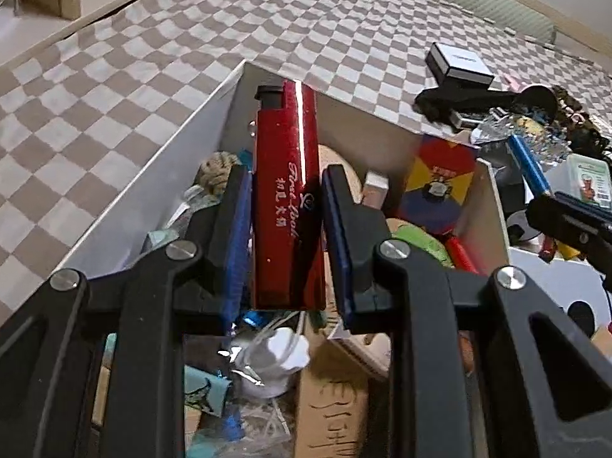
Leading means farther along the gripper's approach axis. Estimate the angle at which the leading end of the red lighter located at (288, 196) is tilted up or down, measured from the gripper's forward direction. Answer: up by 42°
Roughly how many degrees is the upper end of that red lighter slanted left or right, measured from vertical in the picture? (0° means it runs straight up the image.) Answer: left by 1°
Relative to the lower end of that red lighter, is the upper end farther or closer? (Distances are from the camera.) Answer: farther
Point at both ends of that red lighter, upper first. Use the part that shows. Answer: (286, 80) and (289, 310)
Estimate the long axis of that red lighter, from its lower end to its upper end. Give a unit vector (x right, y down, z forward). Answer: x=-0.03, y=-0.98, z=0.19
